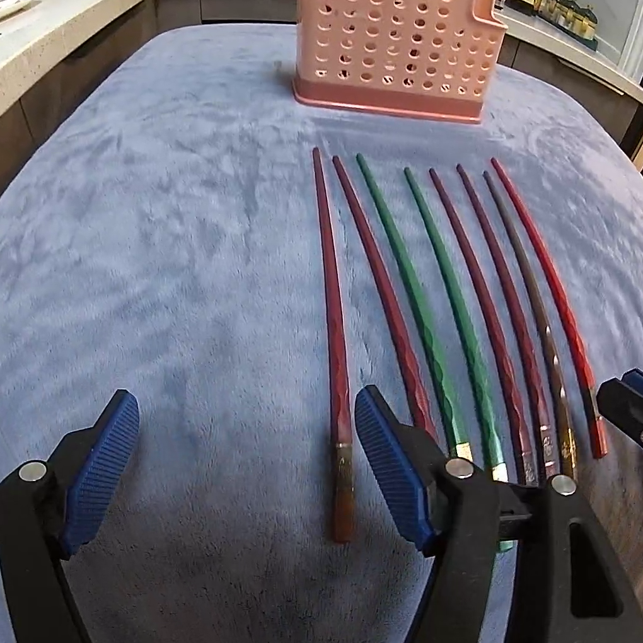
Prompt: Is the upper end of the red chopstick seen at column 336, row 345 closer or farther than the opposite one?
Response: Farther

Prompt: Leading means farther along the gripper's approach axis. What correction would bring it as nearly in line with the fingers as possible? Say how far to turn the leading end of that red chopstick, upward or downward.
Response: Turn it down by 38 degrees

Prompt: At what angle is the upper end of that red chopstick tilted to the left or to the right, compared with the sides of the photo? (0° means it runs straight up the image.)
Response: Left by 4 degrees

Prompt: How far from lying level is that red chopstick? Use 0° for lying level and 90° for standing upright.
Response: 0 degrees

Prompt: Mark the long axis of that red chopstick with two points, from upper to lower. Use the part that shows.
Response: column 314, row 147 and column 342, row 543

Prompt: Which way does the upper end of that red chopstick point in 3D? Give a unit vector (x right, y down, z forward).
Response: [-0.05, -0.85, 0.52]

